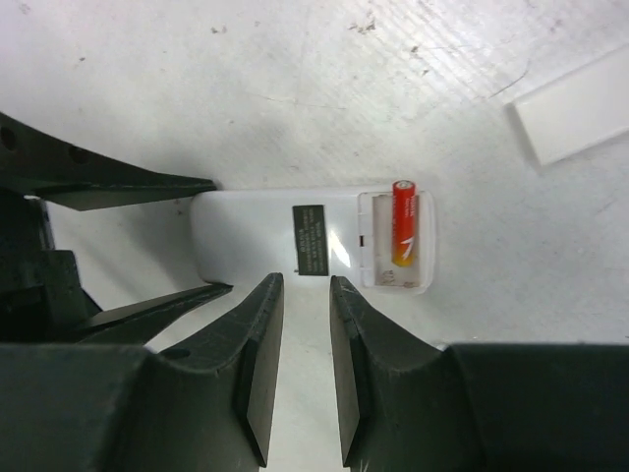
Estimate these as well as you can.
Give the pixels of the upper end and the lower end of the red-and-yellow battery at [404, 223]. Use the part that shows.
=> [404, 180] and [404, 266]
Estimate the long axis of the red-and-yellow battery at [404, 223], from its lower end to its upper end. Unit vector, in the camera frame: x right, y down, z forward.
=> x=-0.10, y=-0.91, z=-0.41
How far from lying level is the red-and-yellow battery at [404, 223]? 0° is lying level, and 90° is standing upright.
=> 10 deg.
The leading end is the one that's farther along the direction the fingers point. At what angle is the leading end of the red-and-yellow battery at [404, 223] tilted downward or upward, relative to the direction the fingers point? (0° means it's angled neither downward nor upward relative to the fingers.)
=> 65 deg upward.
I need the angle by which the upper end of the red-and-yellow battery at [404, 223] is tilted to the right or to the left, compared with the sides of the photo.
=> 0 deg.
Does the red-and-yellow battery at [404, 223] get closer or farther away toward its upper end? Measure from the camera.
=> Closer.
